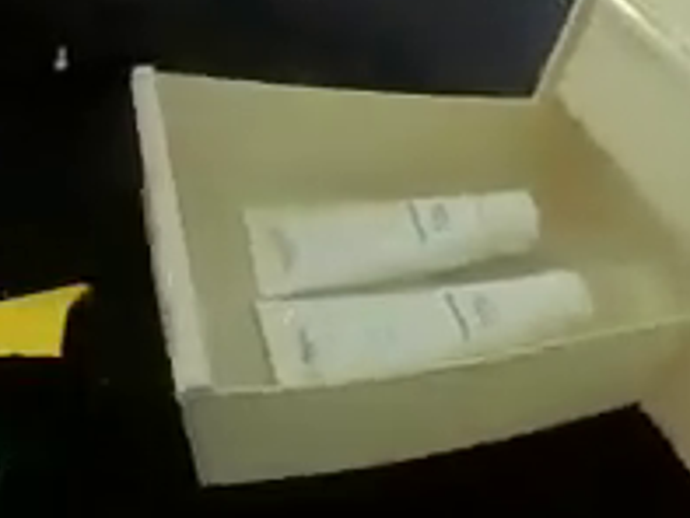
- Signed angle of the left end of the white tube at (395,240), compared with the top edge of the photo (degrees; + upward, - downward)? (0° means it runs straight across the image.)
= -7
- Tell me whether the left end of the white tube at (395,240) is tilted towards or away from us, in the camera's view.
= towards us
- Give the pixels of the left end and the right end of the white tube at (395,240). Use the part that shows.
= (251,255) and (539,219)
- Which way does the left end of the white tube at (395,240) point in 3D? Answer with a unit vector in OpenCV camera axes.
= x=-0.98, y=0.13, z=-0.16
